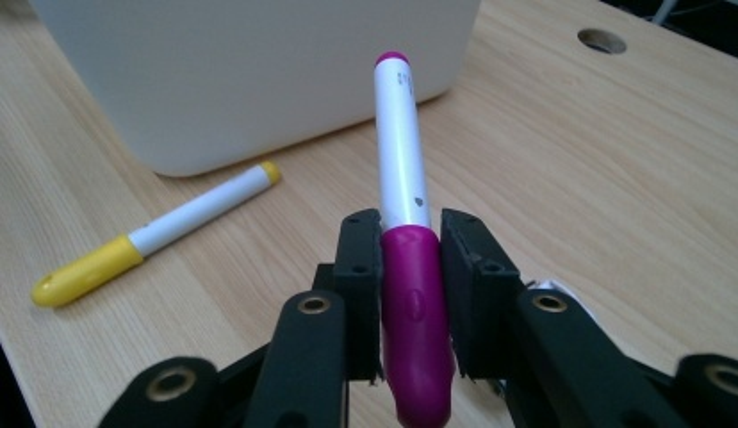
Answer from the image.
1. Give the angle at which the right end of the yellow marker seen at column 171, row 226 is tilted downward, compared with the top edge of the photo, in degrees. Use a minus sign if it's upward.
-29
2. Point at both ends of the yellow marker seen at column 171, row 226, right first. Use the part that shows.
column 277, row 167 and column 34, row 303
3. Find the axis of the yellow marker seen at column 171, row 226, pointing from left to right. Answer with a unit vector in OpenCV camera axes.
(0.73, -0.52, 0.44)
